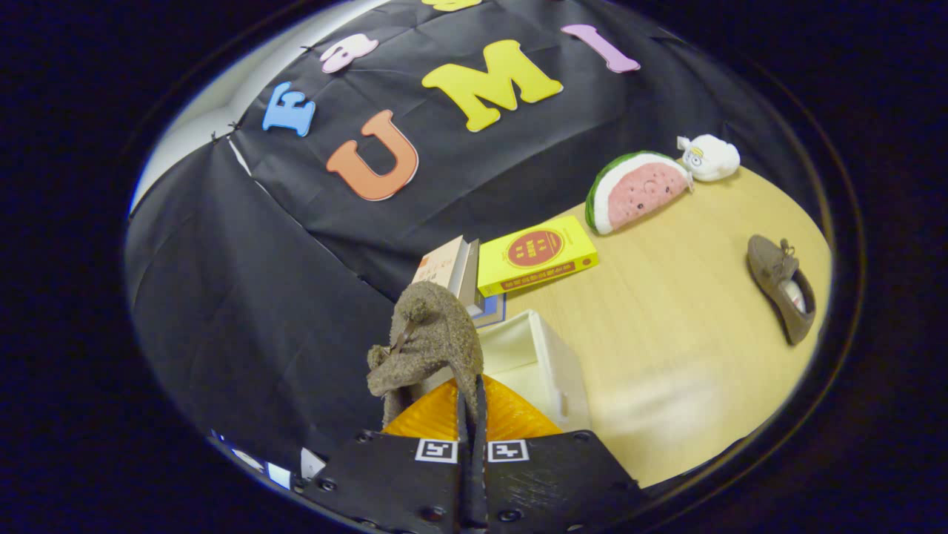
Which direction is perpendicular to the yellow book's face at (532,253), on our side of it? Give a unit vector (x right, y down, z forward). [-0.46, -0.67, -0.59]
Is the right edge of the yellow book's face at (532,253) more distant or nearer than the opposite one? nearer
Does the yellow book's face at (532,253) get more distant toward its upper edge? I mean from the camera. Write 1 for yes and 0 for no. 1
